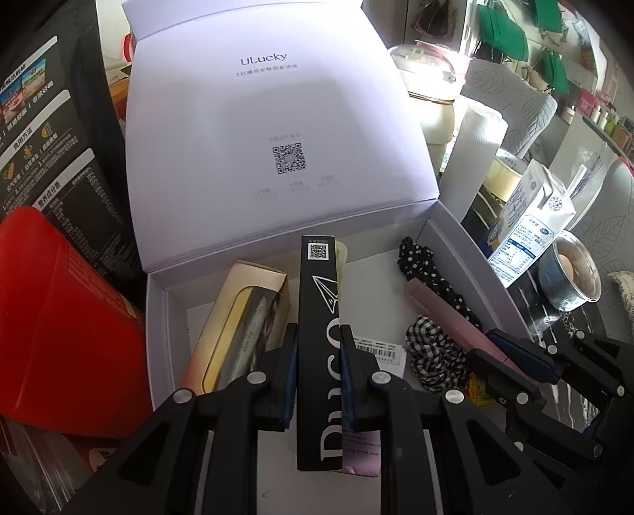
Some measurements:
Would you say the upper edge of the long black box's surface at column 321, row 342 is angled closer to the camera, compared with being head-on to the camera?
no
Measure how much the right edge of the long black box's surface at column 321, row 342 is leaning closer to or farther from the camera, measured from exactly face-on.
4 degrees farther
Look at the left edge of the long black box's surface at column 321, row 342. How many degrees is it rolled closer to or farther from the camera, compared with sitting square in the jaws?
2 degrees closer
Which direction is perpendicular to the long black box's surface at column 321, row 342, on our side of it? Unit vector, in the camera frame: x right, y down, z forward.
(0.06, -0.56, -0.83)
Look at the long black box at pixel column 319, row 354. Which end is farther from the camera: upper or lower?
upper
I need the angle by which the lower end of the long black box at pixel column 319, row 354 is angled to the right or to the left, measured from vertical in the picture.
1 degree right
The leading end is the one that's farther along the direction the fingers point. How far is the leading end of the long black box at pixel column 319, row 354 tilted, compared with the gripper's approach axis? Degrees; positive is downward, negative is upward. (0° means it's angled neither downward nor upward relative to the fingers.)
-44
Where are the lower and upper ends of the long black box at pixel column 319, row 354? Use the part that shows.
column 319, row 470 and column 317, row 236
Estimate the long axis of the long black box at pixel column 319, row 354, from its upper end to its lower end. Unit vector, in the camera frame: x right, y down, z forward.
(0.01, 0.83, -0.55)
